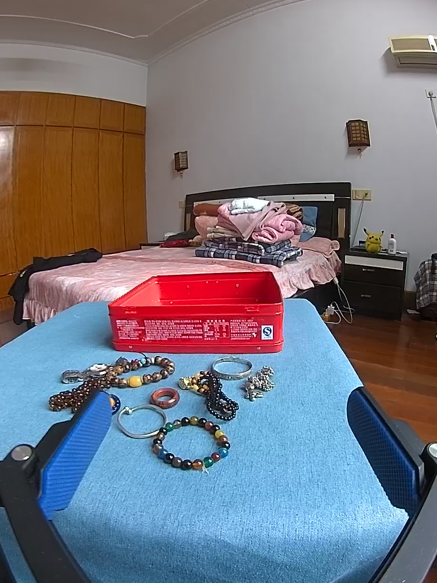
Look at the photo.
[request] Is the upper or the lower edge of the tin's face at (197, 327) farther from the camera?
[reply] Lower
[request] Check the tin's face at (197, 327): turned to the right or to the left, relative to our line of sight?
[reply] Left
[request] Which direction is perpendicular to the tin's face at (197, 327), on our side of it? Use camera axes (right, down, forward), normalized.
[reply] (-0.11, 0.21, -0.97)
